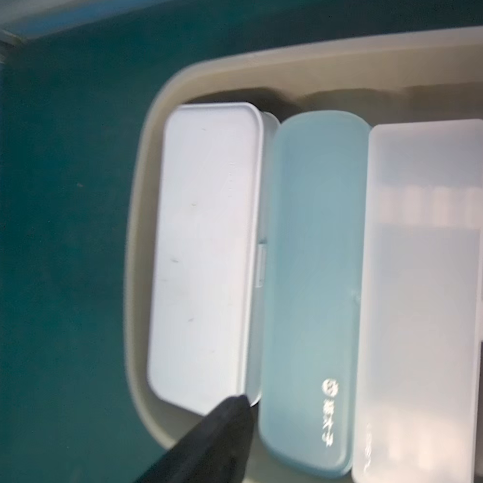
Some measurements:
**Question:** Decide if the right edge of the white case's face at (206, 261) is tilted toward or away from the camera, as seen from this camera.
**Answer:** Toward.

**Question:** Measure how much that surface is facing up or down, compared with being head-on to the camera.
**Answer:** Down by 3°.

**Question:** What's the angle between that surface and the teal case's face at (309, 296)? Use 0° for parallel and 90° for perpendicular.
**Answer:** 0°.

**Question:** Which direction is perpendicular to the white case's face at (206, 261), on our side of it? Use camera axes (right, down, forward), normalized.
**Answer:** x=-0.67, y=-0.01, z=-0.75

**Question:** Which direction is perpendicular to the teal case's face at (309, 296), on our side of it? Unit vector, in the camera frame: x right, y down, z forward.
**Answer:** x=-0.66, y=-0.01, z=-0.75

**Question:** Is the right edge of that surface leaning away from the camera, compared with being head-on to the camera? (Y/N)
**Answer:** N

